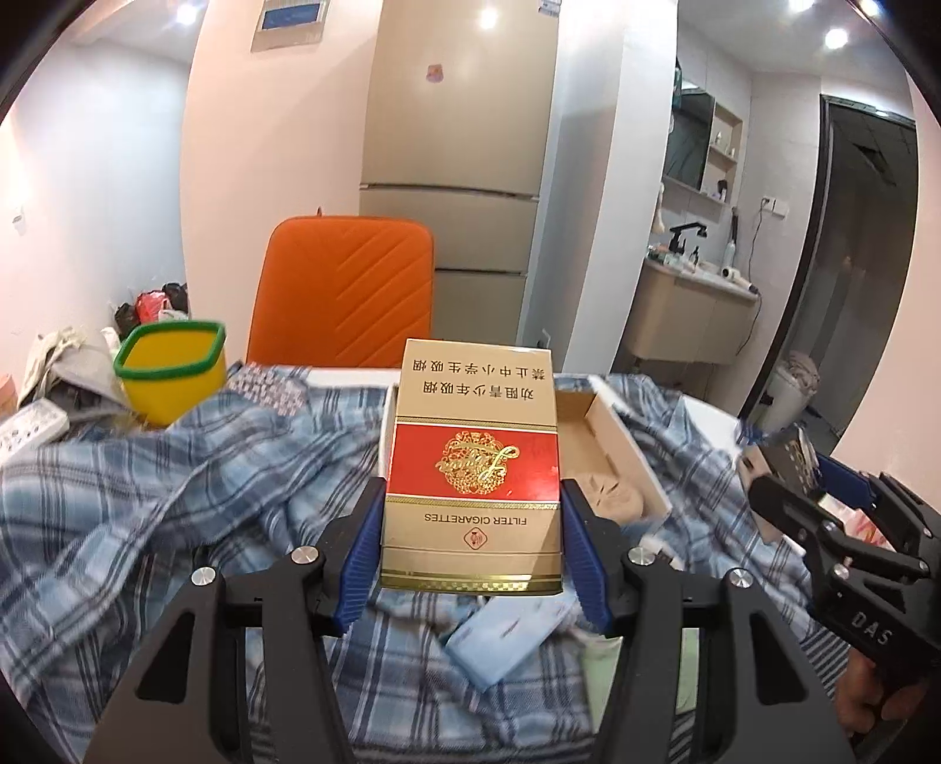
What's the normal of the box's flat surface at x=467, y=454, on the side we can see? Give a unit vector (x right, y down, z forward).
(0.10, -0.45, -0.89)
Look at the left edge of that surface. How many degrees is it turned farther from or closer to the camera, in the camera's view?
closer by 5°
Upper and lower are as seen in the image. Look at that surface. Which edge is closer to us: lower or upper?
lower
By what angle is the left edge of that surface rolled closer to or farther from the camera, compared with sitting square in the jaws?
closer by 5°
